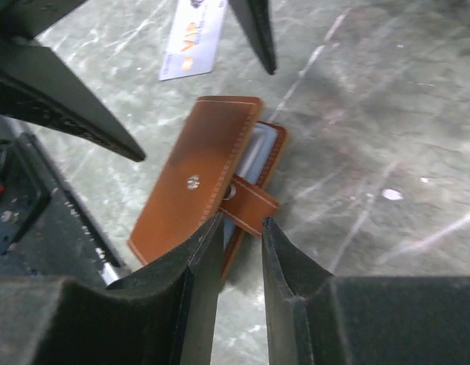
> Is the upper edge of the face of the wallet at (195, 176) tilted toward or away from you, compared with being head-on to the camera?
away from me
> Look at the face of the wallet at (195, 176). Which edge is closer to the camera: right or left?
the right edge
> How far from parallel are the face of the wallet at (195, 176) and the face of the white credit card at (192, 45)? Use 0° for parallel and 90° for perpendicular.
16°
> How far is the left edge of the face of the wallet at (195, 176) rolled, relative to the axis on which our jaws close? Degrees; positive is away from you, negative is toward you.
42
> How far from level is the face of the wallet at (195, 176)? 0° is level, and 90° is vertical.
16°
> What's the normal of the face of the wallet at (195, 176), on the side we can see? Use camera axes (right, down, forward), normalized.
x=-0.71, y=-0.34, z=-0.61
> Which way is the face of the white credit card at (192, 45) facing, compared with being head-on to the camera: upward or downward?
upward
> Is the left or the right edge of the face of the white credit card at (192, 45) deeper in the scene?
the left edge
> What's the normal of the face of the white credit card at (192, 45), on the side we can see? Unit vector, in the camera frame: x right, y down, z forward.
x=-0.52, y=-0.27, z=-0.81
